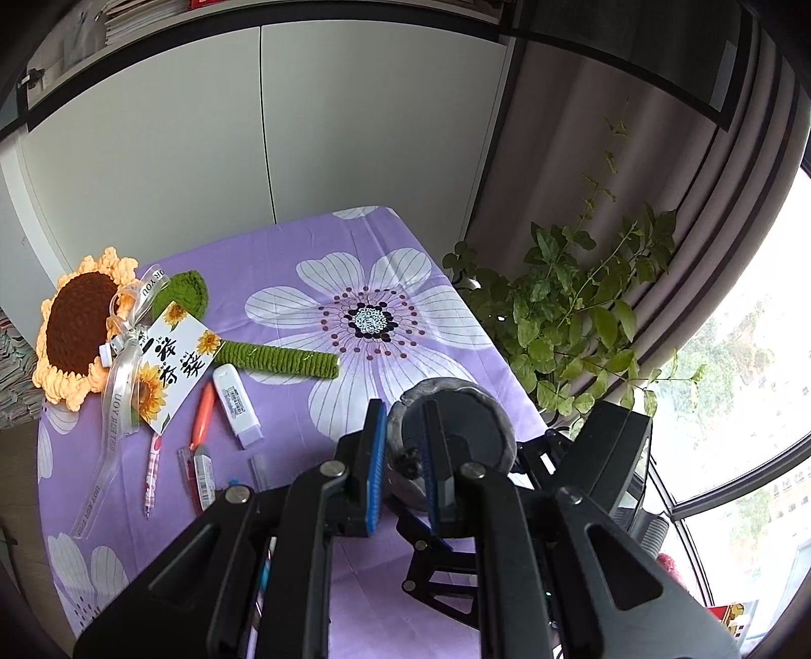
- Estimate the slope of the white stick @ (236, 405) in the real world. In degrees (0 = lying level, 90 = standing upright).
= 6°
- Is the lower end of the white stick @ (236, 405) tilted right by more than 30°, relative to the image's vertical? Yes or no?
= No
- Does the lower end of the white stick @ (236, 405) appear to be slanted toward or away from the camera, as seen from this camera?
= Toward
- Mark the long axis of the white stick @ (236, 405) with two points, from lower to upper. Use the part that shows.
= (253, 444) and (222, 365)
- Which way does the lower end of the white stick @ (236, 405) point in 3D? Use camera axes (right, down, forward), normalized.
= [0.55, 0.76, -0.36]
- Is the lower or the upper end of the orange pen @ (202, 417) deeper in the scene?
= Upper
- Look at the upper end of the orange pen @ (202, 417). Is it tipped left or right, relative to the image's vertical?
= Right
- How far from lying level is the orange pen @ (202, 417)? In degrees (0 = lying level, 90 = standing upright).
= 4°
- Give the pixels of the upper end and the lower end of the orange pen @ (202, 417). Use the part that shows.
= (212, 382) and (194, 453)
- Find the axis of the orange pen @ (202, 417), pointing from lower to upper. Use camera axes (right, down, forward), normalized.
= [0.05, -0.83, 0.56]
